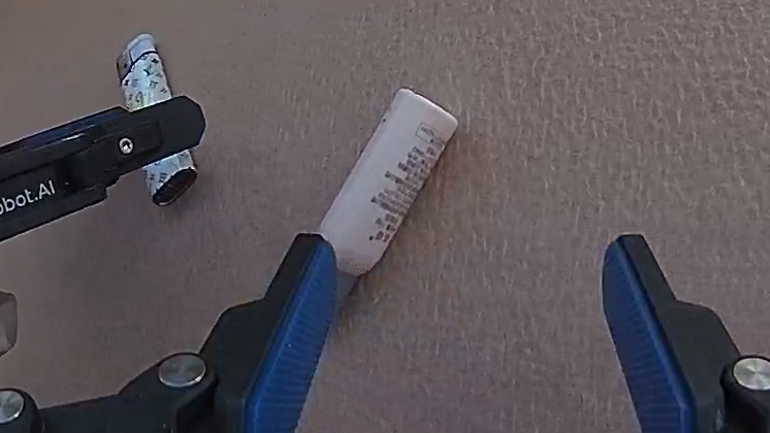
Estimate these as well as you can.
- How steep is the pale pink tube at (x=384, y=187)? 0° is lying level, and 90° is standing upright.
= 2 degrees
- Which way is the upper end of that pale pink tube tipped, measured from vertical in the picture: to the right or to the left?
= right
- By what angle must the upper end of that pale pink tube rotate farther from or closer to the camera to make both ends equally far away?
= turn it farther from the camera by 4 degrees
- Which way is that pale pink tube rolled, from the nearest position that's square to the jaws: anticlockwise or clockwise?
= clockwise
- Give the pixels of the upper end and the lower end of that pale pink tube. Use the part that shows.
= (x=435, y=102) and (x=333, y=271)
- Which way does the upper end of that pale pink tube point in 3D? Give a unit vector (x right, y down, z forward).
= x=0.51, y=-0.85, z=-0.11
